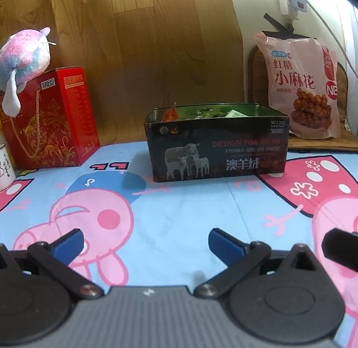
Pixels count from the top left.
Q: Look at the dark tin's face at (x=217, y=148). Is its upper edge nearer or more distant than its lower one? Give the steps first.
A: Normal (right, down, forward): x=0.02, y=0.46, z=-0.89
Result: Nearer.
